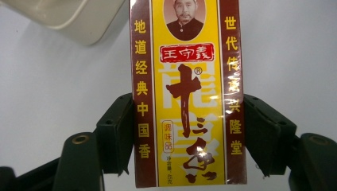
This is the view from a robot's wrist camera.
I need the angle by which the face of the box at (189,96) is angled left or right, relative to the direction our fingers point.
left by 1°
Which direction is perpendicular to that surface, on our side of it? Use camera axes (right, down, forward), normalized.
(-0.02, 0.00, -1.00)
